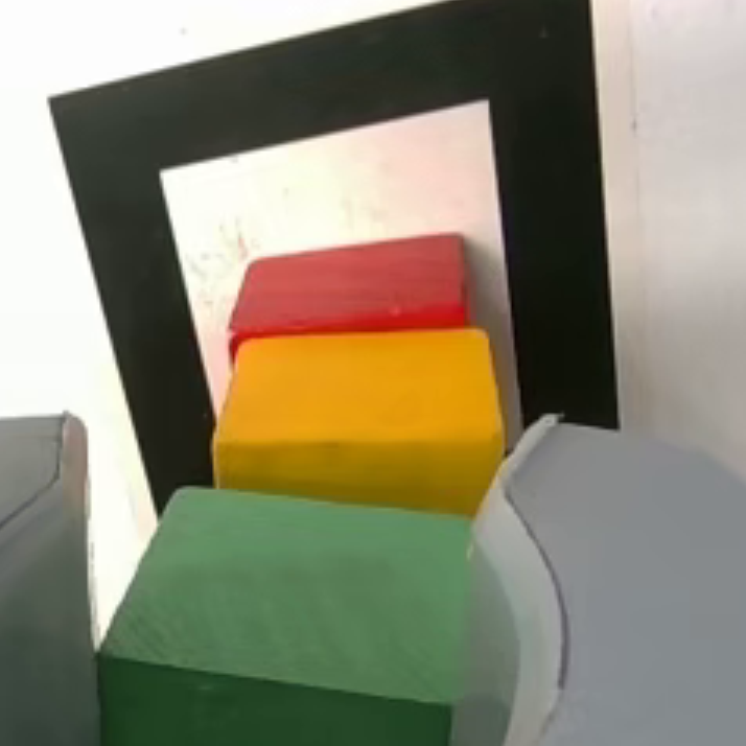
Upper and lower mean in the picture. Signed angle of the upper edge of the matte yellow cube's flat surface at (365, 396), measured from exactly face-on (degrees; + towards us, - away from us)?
-62
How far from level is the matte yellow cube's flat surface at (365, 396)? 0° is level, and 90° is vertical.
85 degrees.
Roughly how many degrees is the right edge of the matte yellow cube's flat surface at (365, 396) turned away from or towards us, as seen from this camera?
Towards us by 4 degrees.
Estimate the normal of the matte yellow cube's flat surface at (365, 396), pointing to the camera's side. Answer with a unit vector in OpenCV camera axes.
[-0.03, -0.89, -0.45]
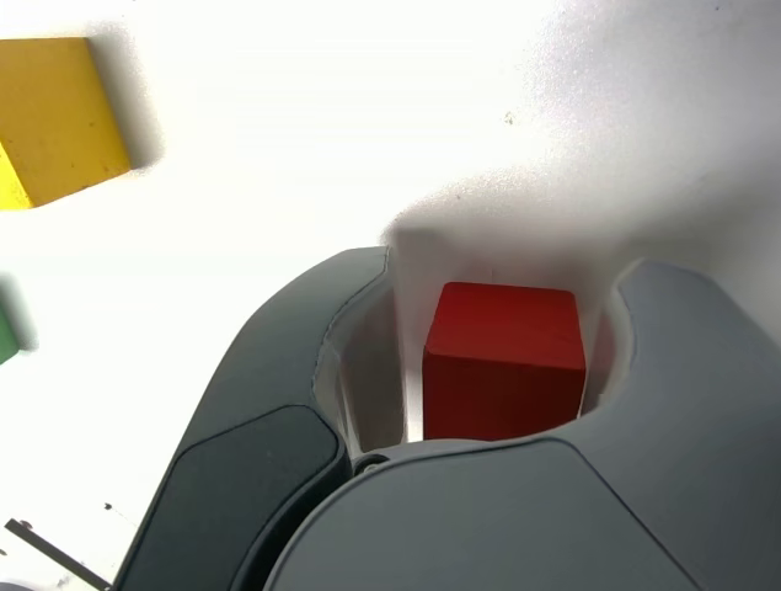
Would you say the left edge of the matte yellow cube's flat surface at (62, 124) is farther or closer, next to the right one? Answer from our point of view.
Closer.
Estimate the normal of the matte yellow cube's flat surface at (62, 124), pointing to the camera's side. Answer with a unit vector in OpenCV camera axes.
[0.97, 0.02, -0.25]
